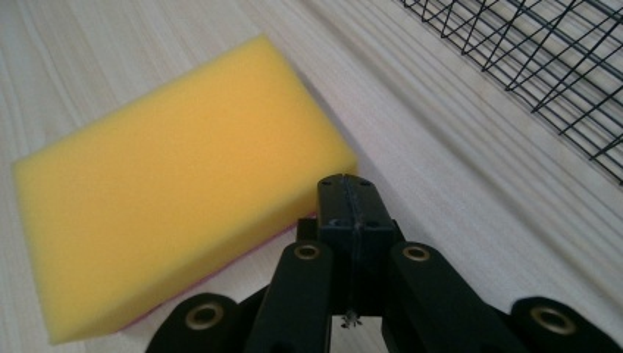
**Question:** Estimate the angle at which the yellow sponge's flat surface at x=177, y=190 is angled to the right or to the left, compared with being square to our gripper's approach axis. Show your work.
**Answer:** Normal (right, down, forward): (-0.11, -0.35, -0.93)
Fingers: (-0.01, -0.31, 0.95)
Result: 8 deg to the left.

